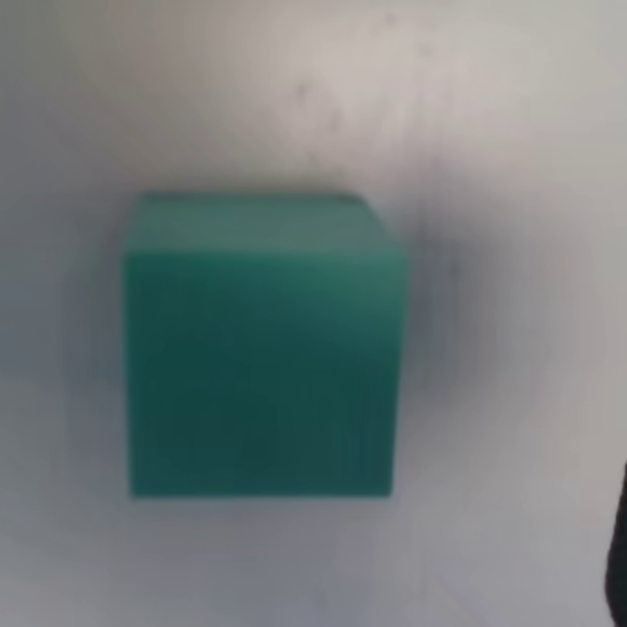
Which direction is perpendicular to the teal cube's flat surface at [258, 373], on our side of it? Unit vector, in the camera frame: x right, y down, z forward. [0.12, 0.38, -0.92]
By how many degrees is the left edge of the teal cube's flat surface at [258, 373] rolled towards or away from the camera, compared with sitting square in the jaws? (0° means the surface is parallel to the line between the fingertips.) towards the camera by 3°
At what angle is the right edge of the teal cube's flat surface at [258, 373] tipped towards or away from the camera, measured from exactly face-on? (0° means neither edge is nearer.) away from the camera by 4°
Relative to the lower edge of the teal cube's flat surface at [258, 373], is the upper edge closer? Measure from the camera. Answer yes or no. yes
